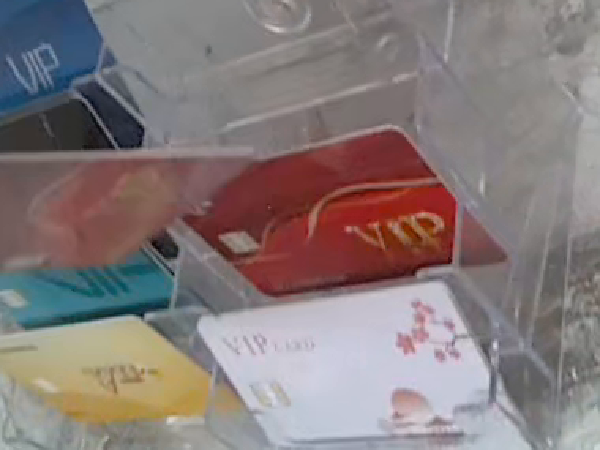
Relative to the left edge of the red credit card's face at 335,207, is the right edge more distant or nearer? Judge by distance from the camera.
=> nearer
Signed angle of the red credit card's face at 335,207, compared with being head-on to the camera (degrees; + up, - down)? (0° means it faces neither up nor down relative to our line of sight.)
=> -40
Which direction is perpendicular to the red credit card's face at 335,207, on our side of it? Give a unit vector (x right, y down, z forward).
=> (-0.29, 0.63, -0.72)
